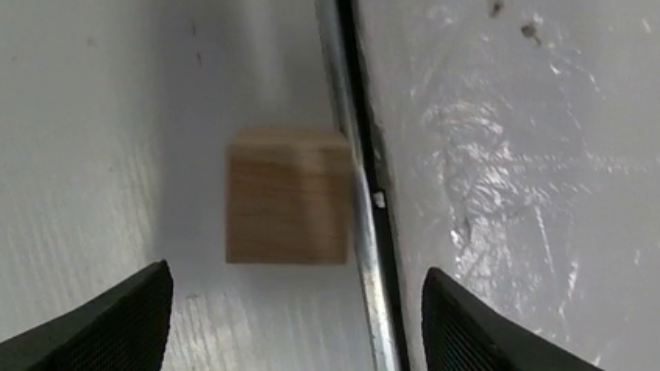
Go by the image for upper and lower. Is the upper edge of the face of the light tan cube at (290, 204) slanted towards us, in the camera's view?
Yes.
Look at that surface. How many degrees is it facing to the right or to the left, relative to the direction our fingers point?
2 degrees right.
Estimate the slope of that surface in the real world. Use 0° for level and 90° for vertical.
1 degree.
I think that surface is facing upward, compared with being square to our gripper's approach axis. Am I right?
Yes.
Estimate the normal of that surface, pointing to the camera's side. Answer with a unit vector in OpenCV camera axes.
[0.04, 0.20, -0.98]
